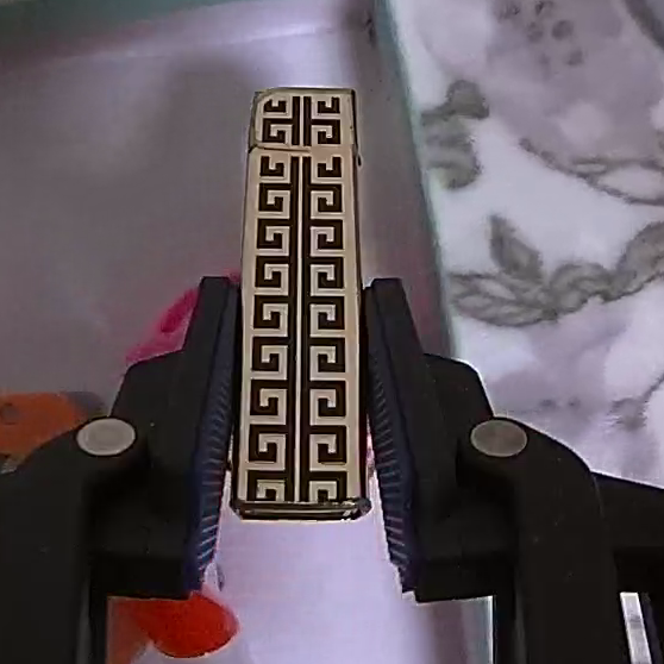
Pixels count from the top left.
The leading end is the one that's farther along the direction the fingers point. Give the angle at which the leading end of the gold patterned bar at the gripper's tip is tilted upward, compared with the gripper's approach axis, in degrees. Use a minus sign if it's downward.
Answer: 35
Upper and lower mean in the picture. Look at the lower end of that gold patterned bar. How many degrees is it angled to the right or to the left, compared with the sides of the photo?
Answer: left by 2 degrees
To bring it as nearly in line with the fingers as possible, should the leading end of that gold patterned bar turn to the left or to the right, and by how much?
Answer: turn it left by 2 degrees
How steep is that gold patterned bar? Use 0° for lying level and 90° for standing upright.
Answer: 17 degrees
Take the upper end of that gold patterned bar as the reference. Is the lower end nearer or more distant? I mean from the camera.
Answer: nearer
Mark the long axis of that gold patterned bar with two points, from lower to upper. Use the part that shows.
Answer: (292, 519) and (304, 88)
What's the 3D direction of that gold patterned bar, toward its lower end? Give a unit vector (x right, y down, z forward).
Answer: x=0.00, y=0.93, z=-0.38
